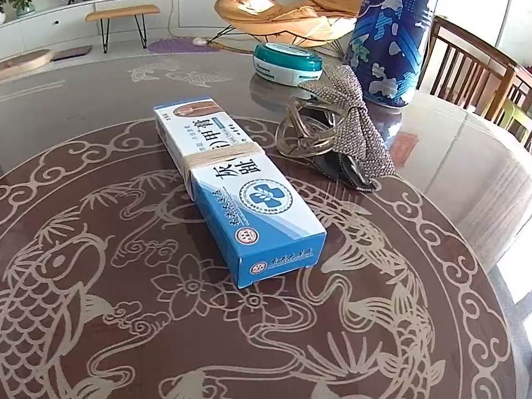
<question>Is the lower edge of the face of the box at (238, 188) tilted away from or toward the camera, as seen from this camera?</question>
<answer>Toward the camera</answer>
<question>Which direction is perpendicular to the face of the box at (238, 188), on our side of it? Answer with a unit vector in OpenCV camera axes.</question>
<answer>[0.10, -0.75, -0.66]</answer>
